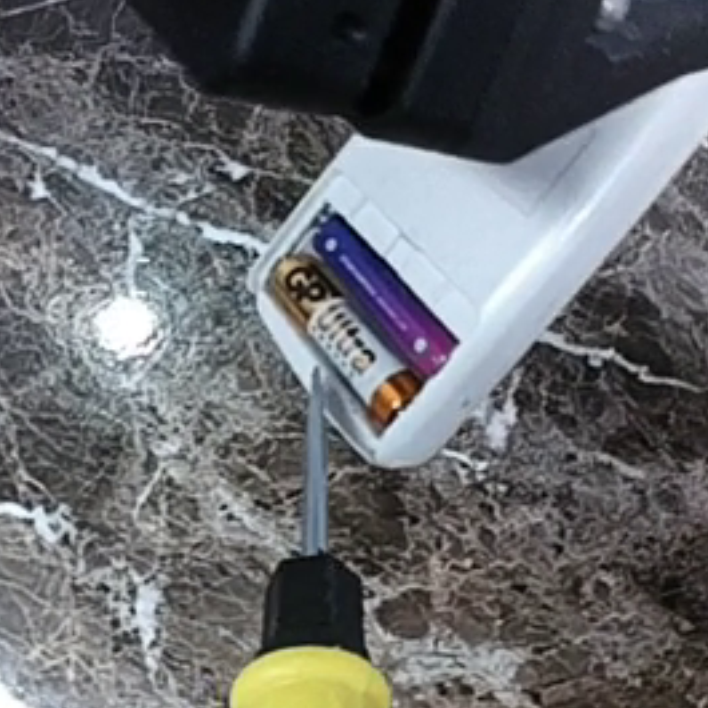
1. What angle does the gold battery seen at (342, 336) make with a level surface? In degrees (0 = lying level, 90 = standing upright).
13 deg.
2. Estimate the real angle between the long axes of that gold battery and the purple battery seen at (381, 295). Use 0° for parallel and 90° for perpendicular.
1 deg.
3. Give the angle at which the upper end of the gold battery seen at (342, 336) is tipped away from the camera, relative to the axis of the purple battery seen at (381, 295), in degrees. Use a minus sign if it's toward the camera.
0
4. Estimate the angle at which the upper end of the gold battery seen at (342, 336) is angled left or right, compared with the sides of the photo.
40 deg left.
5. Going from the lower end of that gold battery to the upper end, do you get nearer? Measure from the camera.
No.
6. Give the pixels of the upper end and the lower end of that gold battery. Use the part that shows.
(280, 261) and (404, 410)
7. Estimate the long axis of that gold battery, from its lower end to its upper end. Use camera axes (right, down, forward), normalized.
(-0.57, -0.69, 0.45)
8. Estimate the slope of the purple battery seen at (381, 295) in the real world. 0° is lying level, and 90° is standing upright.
13 deg.
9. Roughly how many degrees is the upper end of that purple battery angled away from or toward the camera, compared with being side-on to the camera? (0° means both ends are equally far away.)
28 deg away from the camera.
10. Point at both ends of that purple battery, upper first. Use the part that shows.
(320, 223) and (442, 367)
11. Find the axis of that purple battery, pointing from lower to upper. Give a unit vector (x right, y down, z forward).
(-0.56, -0.71, 0.44)
